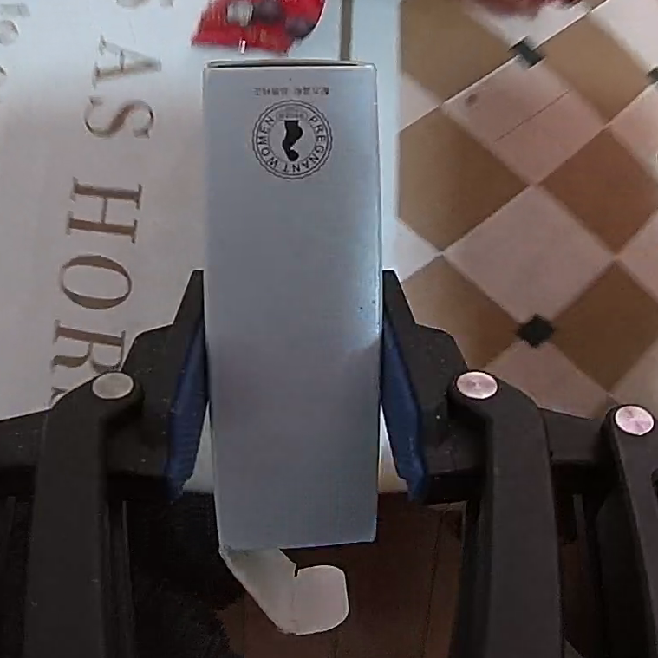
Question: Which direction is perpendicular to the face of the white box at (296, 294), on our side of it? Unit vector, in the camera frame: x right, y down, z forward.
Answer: (0.10, 0.21, -0.97)

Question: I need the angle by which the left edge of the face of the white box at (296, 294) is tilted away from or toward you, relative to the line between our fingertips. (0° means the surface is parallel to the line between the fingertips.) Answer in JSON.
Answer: {"direction": "toward", "degrees": 1}

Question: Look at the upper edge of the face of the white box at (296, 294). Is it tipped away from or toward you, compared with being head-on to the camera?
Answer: toward

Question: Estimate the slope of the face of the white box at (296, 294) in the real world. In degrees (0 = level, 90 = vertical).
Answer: 9°

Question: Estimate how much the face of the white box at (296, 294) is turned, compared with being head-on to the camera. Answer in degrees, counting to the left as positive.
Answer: -2

